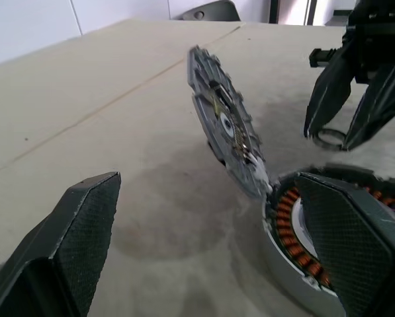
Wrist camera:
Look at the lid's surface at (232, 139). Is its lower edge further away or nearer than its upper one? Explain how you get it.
Normal (right, down, forward): x=0.80, y=-0.41, z=-0.43
Result: nearer
